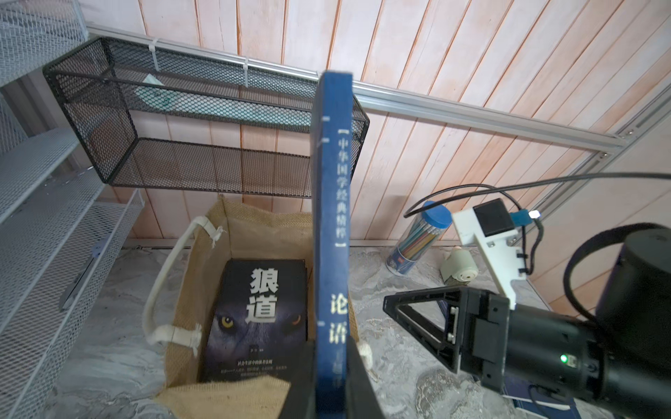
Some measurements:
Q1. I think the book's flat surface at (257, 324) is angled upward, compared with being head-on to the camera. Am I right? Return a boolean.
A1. true

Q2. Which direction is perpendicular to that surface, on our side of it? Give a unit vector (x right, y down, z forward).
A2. (0.13, -0.69, -0.71)

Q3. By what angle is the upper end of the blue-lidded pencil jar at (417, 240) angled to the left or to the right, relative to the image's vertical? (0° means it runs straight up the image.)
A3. right by 38°

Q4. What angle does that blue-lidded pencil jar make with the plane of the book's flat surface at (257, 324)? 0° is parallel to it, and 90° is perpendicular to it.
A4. 82°

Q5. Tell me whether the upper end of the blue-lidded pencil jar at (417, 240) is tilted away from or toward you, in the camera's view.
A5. toward

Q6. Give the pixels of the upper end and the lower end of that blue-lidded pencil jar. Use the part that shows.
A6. (444, 206) and (391, 272)

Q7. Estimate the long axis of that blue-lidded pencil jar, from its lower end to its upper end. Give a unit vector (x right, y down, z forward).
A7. (0.27, -0.69, -0.68)

